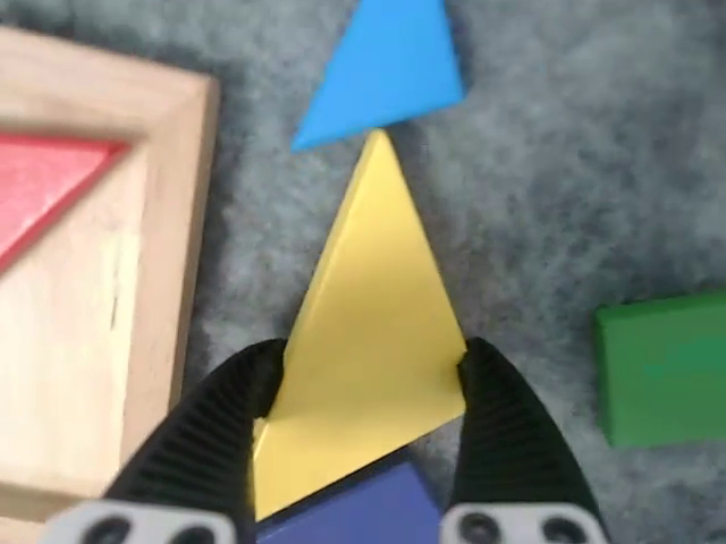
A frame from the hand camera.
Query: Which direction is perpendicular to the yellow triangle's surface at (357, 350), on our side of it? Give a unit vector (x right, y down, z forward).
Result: x=0.11, y=0.33, z=-0.94
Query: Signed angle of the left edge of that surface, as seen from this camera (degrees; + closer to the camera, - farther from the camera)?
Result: 7
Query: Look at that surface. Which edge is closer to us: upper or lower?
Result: Upper.
